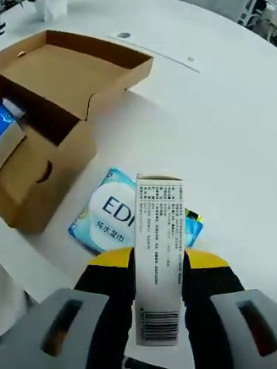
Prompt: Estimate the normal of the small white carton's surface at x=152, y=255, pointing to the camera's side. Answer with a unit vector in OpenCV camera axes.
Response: (-0.06, -0.13, -0.99)

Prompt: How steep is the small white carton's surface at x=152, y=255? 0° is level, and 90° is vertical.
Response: 9°

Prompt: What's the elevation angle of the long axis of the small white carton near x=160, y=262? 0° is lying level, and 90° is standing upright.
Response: 8°

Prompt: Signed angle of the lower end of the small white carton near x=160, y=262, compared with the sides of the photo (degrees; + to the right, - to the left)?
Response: -1

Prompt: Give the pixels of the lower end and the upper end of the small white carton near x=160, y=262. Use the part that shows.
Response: x=157, y=346 and x=161, y=175

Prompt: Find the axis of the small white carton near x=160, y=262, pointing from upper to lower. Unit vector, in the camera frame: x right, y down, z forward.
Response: (-0.02, 0.99, -0.12)

